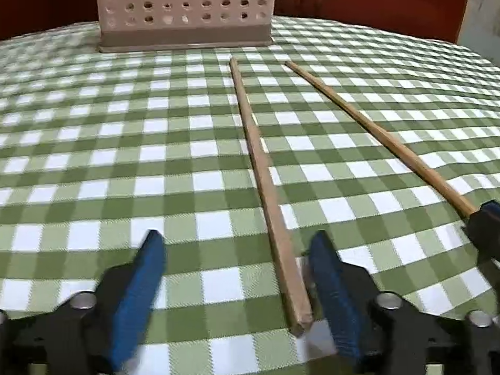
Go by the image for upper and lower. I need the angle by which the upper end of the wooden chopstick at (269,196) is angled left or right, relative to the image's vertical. left by 15 deg
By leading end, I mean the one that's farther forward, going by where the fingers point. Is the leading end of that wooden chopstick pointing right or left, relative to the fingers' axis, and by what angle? left by 7 deg
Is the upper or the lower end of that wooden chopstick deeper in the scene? the upper end
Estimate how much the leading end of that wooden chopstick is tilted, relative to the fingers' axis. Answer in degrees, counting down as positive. -22
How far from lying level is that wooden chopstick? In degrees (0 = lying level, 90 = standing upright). 1 deg
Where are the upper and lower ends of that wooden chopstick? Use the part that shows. (231,58) and (304,333)
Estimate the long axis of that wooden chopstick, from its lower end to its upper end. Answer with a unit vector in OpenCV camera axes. x=-0.14, y=-0.67, z=0.73
